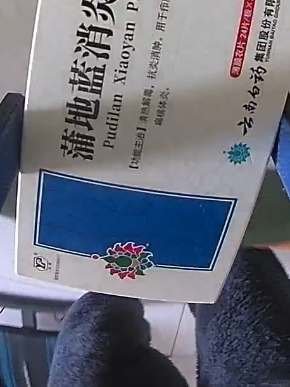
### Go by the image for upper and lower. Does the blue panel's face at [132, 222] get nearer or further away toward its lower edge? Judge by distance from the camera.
further away

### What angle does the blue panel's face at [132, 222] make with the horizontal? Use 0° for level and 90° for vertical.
11°

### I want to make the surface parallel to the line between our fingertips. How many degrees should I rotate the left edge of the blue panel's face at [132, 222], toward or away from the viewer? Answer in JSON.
{"turn": "none", "degrees": 0}

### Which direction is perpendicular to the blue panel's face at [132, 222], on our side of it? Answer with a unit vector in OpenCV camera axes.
[0.02, 0.52, -0.85]

